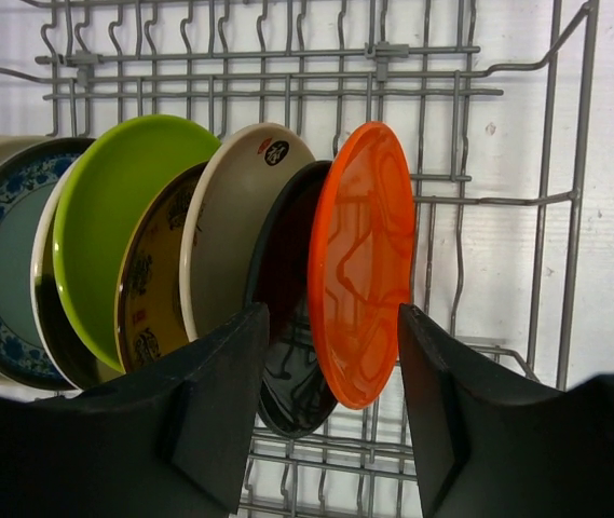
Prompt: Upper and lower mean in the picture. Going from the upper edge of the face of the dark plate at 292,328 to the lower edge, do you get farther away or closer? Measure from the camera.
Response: Farther away.

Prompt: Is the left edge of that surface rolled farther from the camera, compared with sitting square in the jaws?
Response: No.

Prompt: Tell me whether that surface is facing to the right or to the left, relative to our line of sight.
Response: Right.

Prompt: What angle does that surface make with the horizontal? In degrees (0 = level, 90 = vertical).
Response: 71 degrees.

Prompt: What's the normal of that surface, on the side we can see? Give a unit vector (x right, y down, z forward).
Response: [0.83, 0.10, -0.54]

